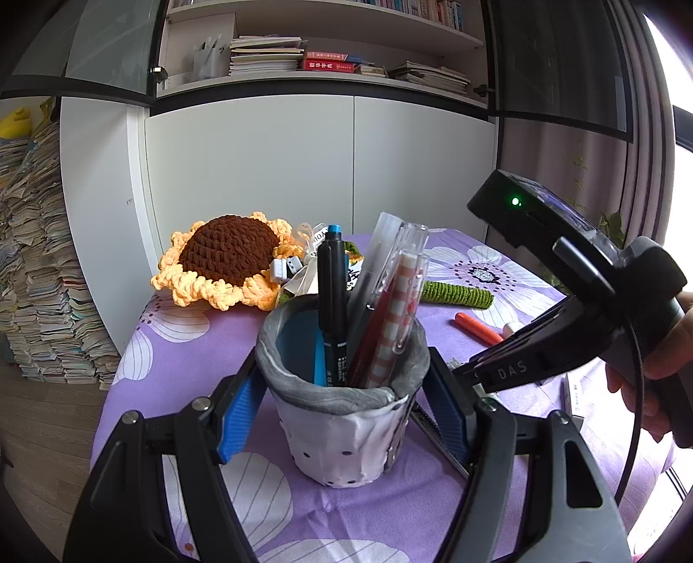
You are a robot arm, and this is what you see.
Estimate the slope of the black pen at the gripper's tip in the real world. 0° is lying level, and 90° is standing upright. 65 degrees
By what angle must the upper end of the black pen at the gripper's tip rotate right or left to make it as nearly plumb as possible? 0 degrees
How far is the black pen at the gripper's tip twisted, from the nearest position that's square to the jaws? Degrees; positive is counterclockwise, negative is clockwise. 1
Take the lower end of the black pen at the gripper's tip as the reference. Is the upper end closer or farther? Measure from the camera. closer
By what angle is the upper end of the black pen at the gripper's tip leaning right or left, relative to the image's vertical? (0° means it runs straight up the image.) 1 degree left
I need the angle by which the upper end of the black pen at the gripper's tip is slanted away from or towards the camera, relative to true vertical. 25 degrees away
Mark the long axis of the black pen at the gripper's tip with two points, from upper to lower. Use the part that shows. (331,224) and (335,386)
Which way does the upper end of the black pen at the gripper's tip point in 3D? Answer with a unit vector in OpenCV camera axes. [-0.02, -1.00, -0.07]
